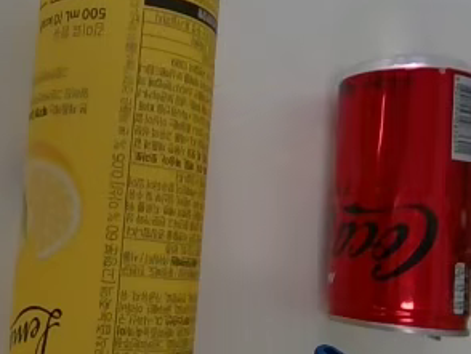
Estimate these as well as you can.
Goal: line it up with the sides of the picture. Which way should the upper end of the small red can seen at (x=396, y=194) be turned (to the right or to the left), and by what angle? turn it 3° left
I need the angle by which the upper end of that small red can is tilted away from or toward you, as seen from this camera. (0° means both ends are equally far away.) 6° away
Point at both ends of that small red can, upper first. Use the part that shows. (x=402, y=58) and (x=390, y=331)
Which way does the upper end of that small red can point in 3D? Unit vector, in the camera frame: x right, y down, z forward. (0.06, -0.99, 0.11)
